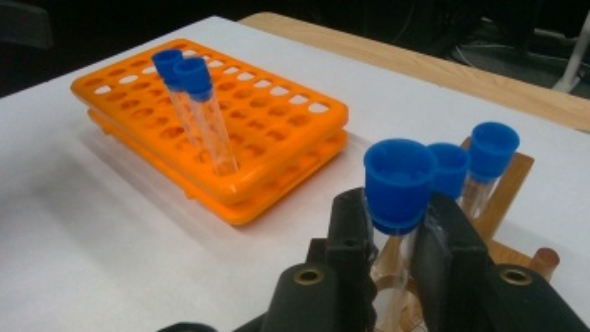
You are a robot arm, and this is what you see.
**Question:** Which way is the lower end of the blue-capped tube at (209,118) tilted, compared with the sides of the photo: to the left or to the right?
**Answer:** Right

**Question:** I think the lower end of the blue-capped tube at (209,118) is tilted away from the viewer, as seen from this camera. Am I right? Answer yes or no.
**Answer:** Yes

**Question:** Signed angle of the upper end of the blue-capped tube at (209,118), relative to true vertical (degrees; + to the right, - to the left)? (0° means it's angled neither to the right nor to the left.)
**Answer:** 1

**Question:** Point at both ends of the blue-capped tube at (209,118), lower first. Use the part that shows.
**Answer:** (228,174) and (187,58)

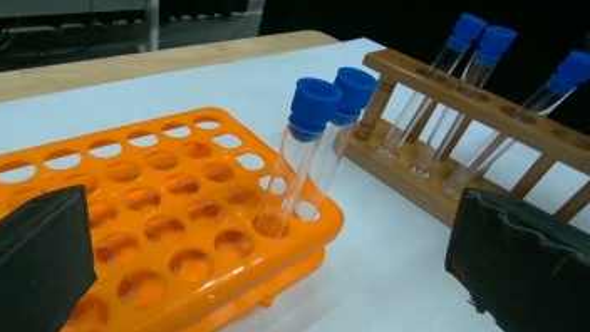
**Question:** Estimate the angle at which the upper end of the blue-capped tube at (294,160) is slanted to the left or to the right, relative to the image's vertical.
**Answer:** 19° right

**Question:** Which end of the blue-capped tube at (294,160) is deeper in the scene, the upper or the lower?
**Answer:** Lower

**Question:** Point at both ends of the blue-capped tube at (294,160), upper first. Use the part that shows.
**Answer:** (322,80) and (267,237)

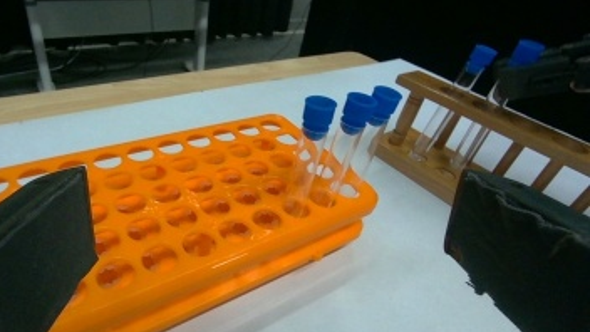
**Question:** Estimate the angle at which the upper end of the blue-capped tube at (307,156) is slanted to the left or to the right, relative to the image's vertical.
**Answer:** 16° right

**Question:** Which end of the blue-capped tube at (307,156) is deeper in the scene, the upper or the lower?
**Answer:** Lower

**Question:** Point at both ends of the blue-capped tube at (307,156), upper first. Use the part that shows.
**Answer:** (324,96) and (290,215)

